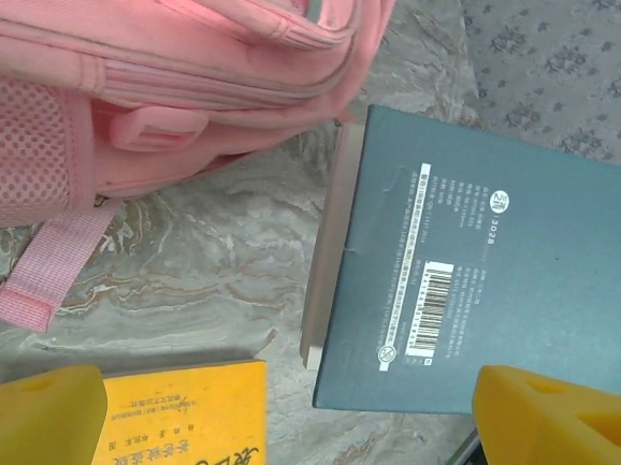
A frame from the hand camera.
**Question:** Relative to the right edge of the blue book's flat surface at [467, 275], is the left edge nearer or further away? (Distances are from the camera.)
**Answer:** Nearer

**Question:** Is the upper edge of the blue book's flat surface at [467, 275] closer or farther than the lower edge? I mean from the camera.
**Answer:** Closer

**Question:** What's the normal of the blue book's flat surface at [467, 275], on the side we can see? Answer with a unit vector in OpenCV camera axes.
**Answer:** [0.28, 0.11, -0.95]

